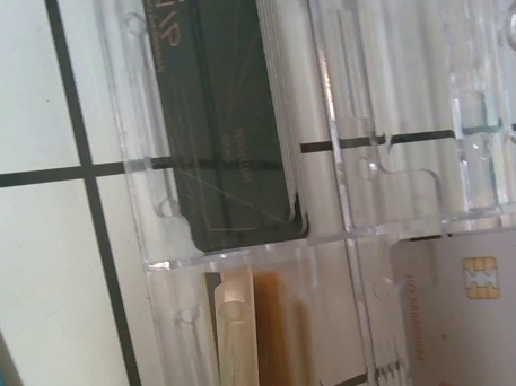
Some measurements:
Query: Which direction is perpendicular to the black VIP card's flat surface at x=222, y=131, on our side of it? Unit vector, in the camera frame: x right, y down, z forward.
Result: (0.43, -0.15, -0.89)
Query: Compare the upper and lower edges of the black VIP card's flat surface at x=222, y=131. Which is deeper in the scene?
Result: upper
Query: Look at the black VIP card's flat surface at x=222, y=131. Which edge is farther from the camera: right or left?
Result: right
